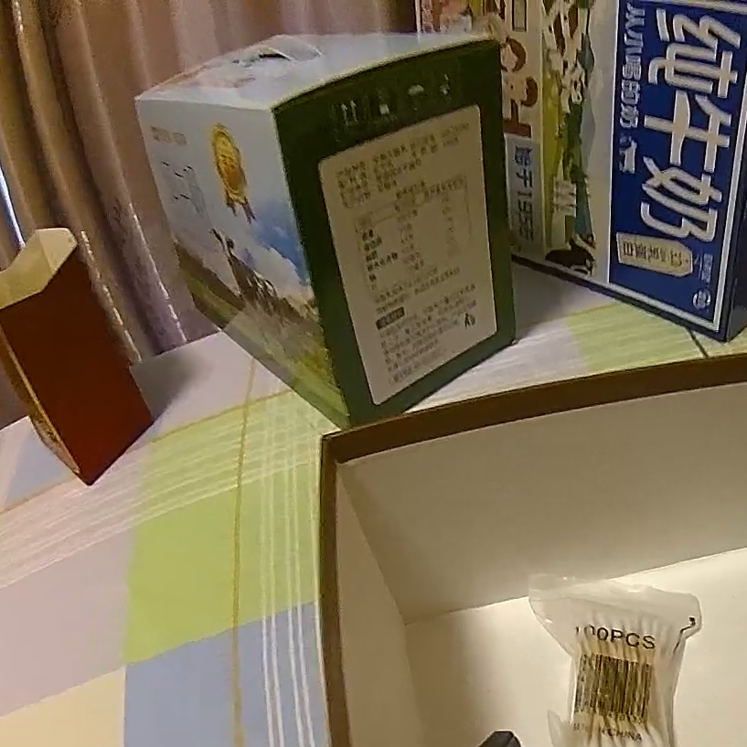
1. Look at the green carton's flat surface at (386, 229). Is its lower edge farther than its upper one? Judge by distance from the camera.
Yep.
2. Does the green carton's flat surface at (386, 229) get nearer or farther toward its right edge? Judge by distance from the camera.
Farther.
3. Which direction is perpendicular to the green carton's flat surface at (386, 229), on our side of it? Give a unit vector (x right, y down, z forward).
[0.54, 0.40, -0.75]
